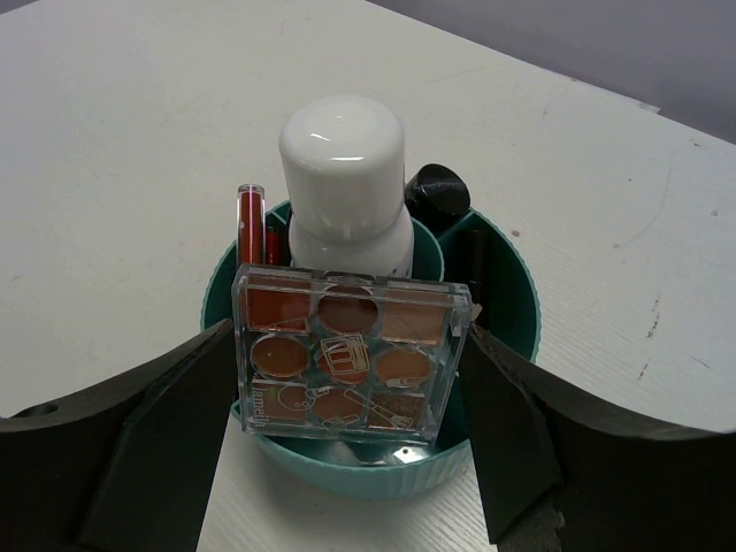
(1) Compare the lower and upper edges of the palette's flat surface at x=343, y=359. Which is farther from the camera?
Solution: the lower edge
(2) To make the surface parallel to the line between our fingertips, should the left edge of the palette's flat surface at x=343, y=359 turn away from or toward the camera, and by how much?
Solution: turn it 1 deg away from the camera
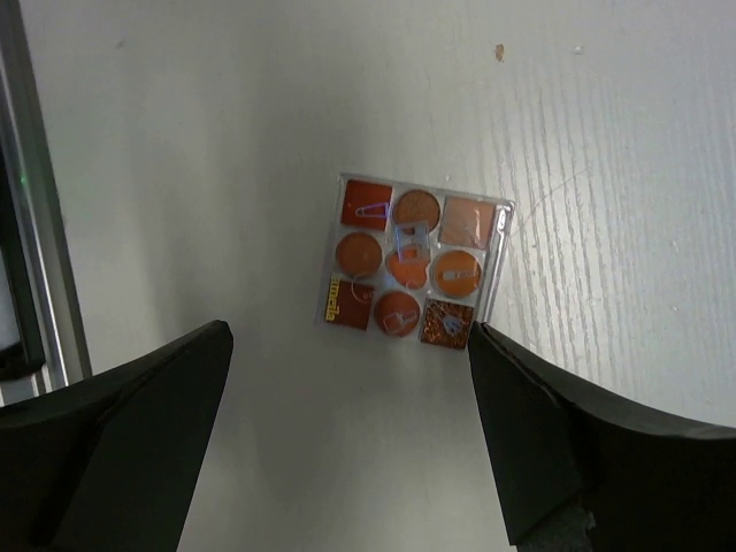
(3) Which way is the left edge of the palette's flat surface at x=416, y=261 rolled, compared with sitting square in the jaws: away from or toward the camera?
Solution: away from the camera
